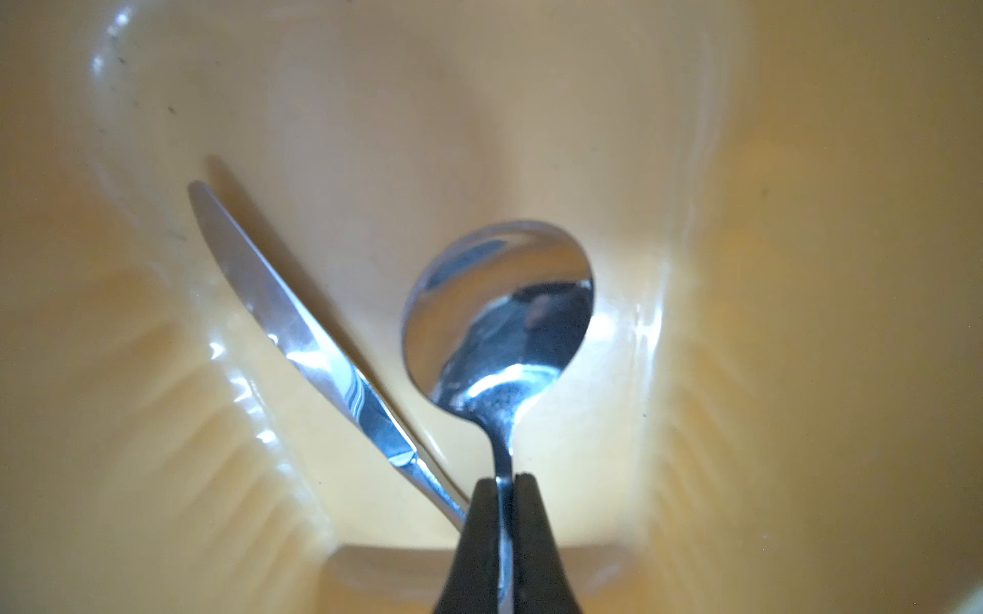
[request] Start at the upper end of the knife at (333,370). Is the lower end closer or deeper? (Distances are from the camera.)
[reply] Deeper.
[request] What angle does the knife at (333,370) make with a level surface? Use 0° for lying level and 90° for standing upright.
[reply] 1 degree.
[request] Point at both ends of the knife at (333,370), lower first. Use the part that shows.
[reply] (464,521) and (177,189)
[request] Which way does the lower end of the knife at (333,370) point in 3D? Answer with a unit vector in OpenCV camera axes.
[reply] x=0.48, y=0.78, z=0.40
